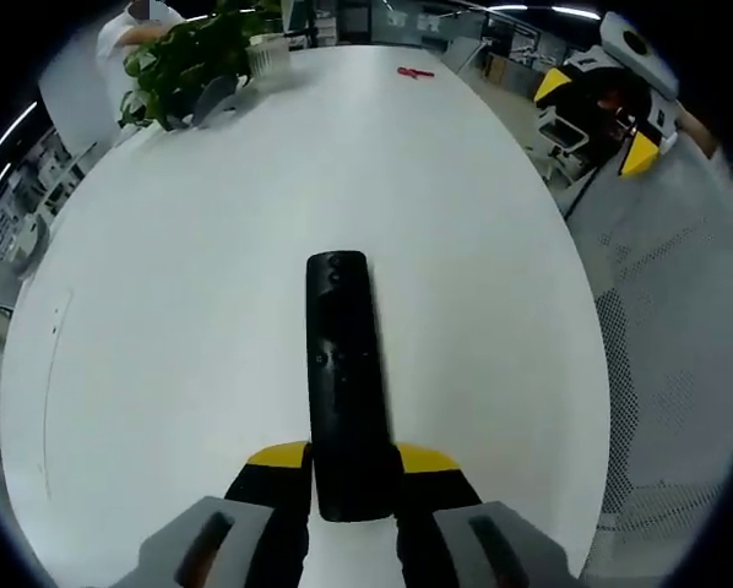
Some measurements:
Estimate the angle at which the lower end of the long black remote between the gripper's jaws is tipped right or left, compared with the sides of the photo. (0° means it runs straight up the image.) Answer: right by 4°
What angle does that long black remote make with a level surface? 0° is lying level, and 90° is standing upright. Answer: 2°
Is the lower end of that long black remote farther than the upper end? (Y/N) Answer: N
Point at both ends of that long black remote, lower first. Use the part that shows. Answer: (358, 521) and (337, 252)
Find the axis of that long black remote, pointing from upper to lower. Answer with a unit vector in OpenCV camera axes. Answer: x=0.10, y=0.86, z=-0.50
